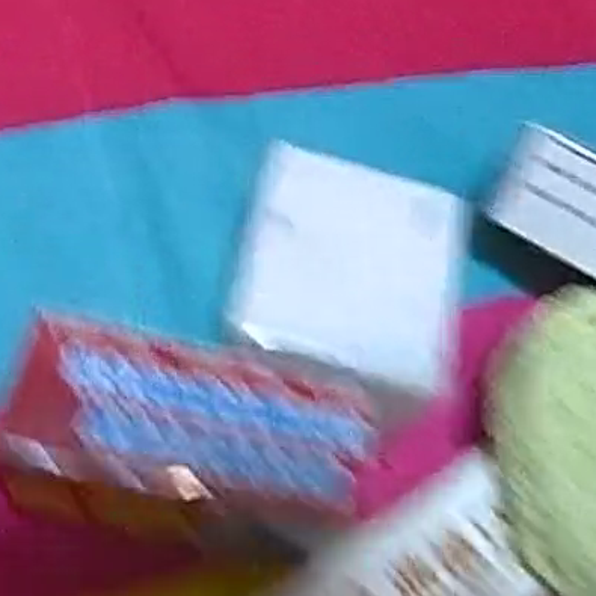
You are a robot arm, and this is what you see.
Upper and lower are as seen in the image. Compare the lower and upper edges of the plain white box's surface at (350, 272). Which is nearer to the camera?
lower
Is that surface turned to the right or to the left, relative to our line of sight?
right
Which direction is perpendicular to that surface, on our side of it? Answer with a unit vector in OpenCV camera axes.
(0.25, -0.46, -0.85)
